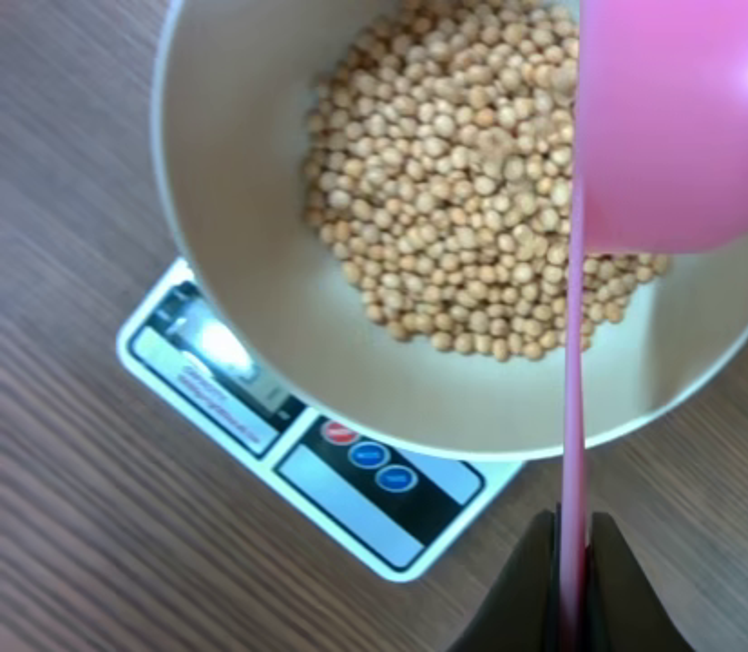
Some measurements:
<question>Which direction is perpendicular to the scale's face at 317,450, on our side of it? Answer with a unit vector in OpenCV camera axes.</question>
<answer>x=-0.31, y=0.13, z=-0.94</answer>
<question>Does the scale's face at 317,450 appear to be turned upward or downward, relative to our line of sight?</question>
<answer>downward</answer>
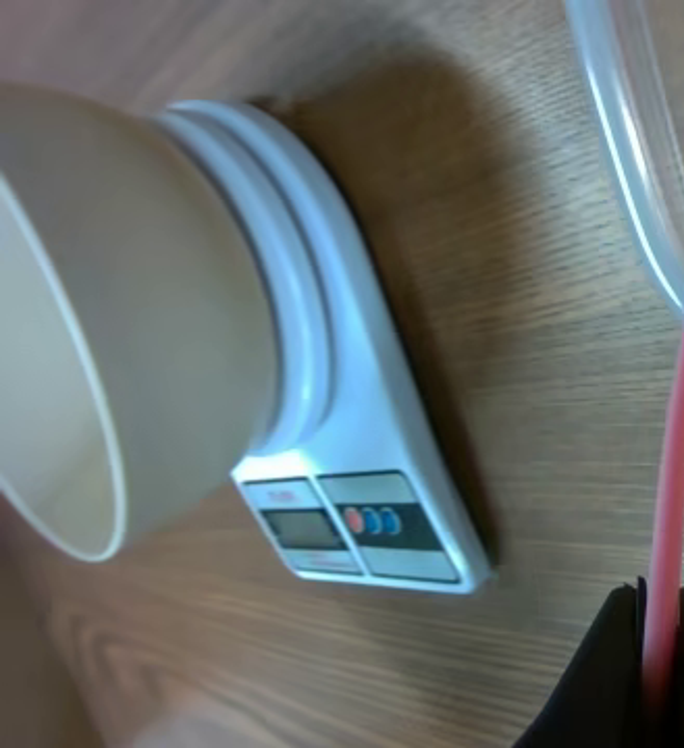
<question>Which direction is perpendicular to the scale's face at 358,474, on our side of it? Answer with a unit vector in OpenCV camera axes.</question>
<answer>x=-0.76, y=0.42, z=-0.50</answer>
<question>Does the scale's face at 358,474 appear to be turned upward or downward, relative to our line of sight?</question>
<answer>downward</answer>
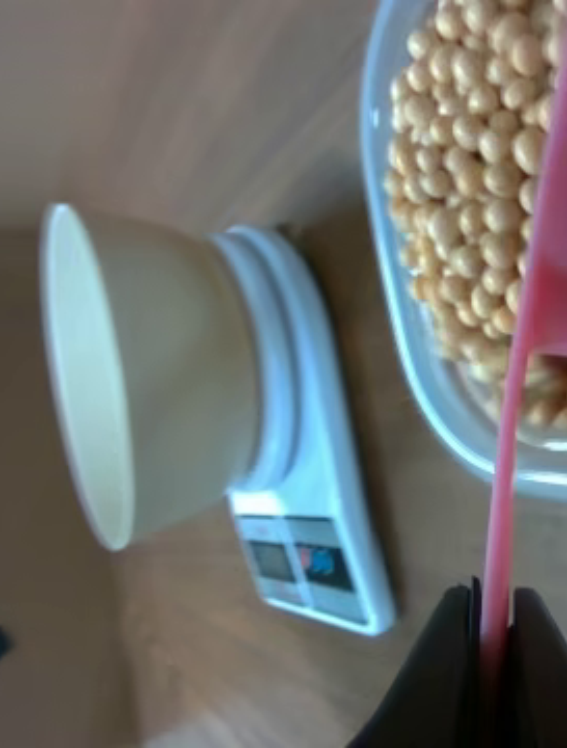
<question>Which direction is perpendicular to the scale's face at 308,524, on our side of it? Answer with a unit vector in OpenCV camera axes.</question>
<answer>x=-0.89, y=0.23, z=-0.40</answer>
